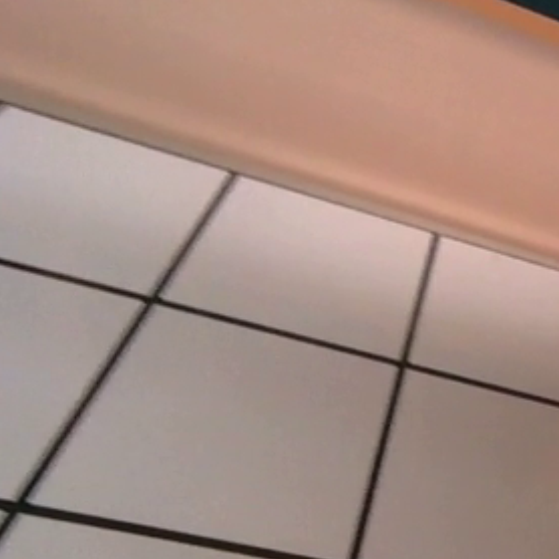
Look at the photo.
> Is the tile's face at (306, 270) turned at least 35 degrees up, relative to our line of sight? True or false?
true
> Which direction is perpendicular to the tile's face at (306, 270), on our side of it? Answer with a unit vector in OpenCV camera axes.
[0.10, -0.75, -0.66]
